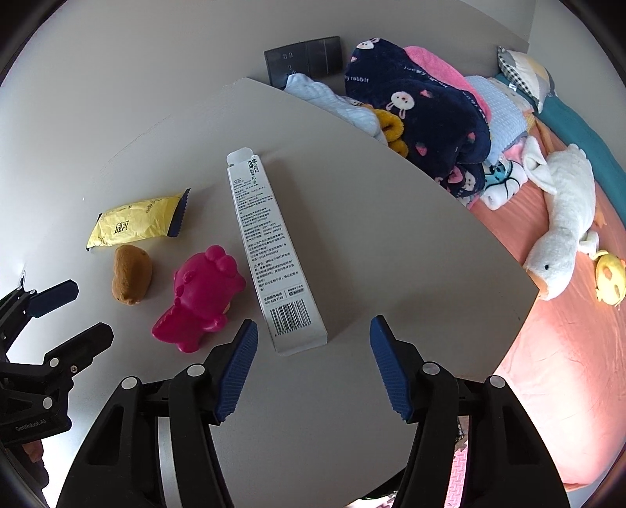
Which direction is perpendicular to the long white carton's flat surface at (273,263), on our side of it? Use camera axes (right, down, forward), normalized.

x=-0.06, y=-0.44, z=-0.89

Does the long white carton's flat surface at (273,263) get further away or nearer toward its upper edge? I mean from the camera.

further away

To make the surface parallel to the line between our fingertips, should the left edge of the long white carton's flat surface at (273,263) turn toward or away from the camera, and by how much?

turn it toward the camera by 4 deg

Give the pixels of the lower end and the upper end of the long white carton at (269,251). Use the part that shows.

(303,352) and (239,149)

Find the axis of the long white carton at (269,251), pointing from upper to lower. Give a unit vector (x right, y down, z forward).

x=0.34, y=0.83, z=-0.44

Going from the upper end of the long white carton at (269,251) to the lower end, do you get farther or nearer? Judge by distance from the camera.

nearer

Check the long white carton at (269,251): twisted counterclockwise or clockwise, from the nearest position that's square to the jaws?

counterclockwise

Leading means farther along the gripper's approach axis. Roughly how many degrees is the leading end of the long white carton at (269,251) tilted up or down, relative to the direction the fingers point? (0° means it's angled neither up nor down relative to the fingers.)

up by 49 deg

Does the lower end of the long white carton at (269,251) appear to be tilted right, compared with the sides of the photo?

yes

